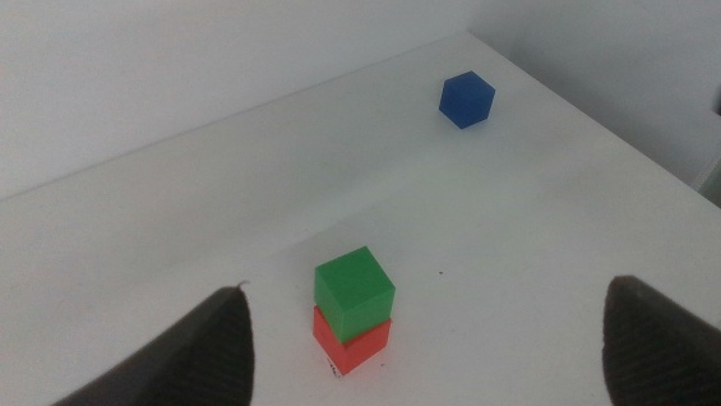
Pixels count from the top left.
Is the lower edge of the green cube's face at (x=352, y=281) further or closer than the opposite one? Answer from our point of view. Closer
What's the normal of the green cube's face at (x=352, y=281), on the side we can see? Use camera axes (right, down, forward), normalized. [0.05, -0.62, -0.78]
